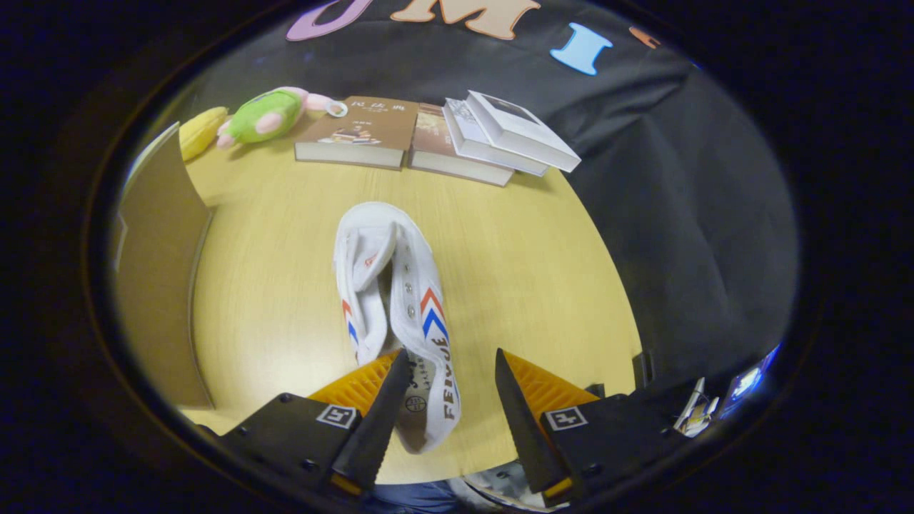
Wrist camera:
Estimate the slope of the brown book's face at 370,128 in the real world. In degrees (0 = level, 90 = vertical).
3 deg
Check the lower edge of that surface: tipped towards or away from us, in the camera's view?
Towards
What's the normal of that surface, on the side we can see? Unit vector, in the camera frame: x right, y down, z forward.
x=0.35, y=-0.49, z=-0.80
